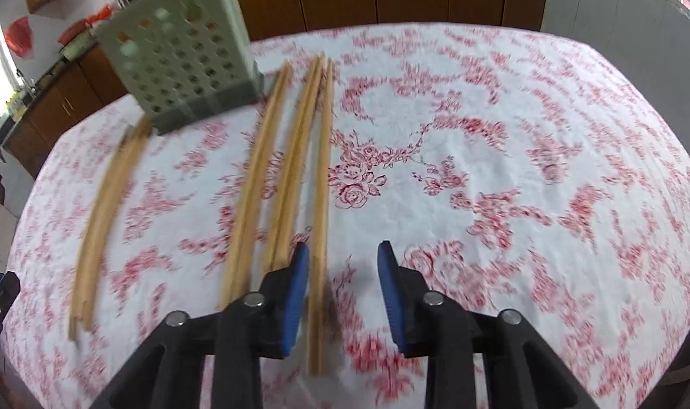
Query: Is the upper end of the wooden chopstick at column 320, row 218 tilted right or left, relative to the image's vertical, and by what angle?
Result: right by 3°
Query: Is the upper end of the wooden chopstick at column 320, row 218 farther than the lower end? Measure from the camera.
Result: yes
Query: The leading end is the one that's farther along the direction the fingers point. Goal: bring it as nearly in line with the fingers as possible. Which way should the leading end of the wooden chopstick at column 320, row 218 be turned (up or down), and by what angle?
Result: turn it down by 39°
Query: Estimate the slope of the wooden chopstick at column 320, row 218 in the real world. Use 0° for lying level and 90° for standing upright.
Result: 0°
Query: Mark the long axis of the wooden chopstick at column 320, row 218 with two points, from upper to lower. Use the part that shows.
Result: column 331, row 60 and column 314, row 375
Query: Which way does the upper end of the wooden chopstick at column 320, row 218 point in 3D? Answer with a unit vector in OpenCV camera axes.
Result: (0.00, -0.84, 0.54)
